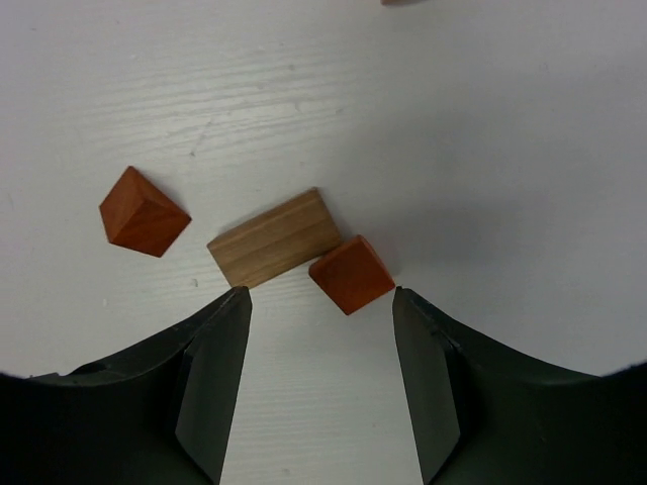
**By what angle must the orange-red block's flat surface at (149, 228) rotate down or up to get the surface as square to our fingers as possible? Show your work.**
Normal (right, down, forward): (0.49, 0.64, -0.59)
Fingers: (0.00, -0.76, 0.65)
Result: turn it 2 deg down

